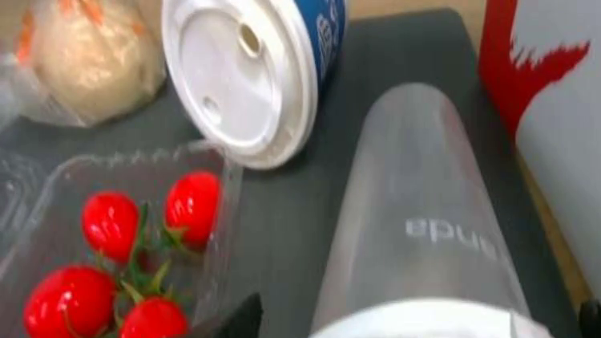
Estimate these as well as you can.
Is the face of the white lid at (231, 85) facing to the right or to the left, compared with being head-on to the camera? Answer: To the left
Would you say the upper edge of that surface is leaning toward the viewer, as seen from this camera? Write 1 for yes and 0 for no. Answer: 1
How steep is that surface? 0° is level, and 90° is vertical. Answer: 77 degrees
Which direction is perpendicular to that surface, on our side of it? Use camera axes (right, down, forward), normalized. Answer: [-0.37, 0.45, -0.81]
